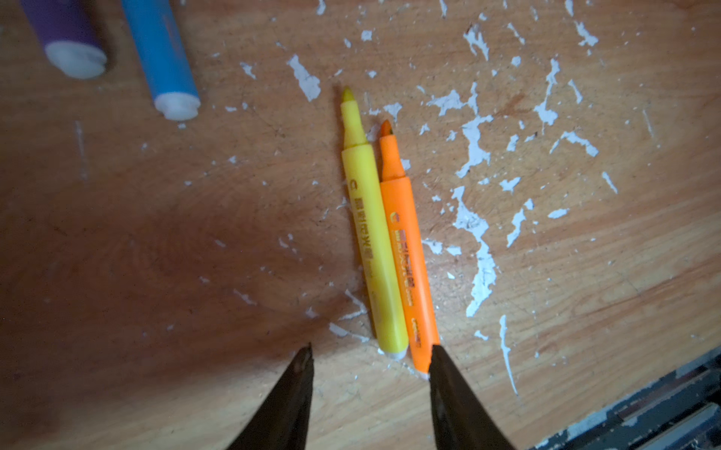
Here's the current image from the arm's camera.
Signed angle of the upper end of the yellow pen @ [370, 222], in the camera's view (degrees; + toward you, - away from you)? 8
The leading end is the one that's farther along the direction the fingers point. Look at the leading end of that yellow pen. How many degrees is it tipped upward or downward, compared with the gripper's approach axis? 68° upward
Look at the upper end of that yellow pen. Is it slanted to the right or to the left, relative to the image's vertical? to the left
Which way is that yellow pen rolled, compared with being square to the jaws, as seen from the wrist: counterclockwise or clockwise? counterclockwise
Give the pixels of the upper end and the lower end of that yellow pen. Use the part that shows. [346, 88] and [395, 360]
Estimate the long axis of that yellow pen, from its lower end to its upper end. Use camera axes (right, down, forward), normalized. x=-0.19, y=-0.97, z=-0.11
